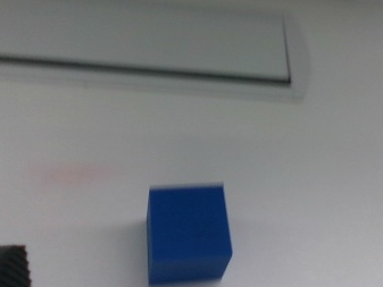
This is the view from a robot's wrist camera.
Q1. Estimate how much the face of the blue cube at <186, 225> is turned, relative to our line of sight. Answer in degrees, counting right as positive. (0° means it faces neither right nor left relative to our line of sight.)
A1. 5

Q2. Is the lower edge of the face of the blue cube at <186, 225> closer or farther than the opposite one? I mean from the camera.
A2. Closer

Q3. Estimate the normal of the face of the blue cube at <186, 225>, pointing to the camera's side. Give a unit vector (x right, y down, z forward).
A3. [0.09, -0.49, -0.86]

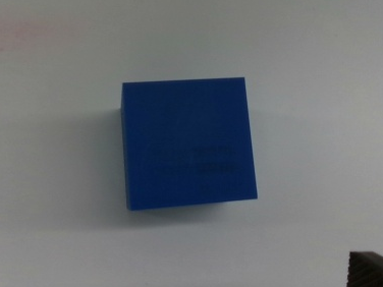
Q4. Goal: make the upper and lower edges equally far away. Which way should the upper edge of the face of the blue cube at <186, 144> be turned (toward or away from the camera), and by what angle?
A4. Turn it 4 degrees toward the camera

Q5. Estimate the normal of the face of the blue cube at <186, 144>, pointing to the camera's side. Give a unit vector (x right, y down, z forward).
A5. [0.13, -0.07, -0.99]

